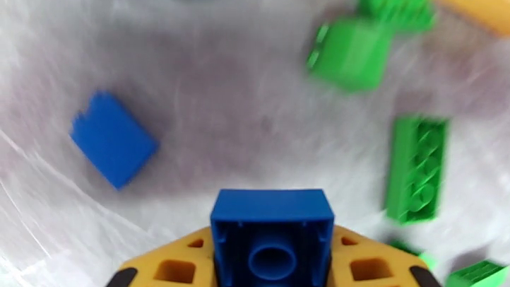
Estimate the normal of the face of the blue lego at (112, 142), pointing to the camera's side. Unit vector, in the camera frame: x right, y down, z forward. x=0.14, y=0.06, z=-0.99
